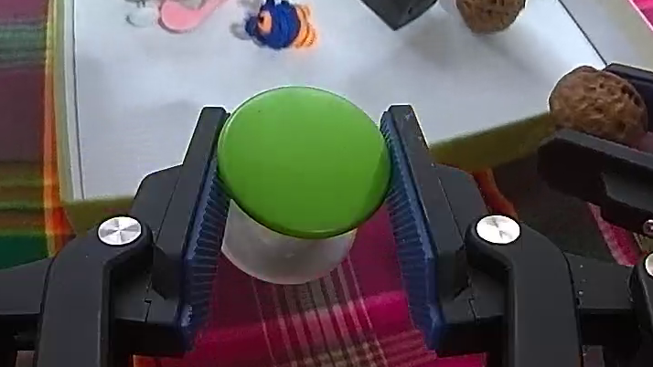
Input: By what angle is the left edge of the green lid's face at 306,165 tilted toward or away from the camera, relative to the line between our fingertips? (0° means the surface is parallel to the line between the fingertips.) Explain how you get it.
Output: Normal (right, down, forward): [0.18, -0.39, -0.90]
Line between the fingertips: [1.00, -0.01, 0.05]
Result: 8° toward.
